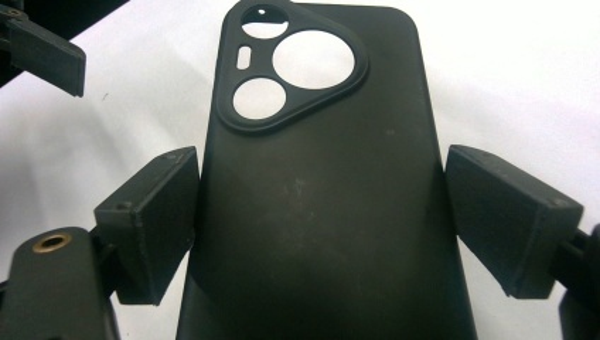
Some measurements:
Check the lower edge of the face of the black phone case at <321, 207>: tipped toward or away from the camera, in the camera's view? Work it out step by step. Normal (right, down, forward): [0.02, -0.37, -0.93]
Result: Toward
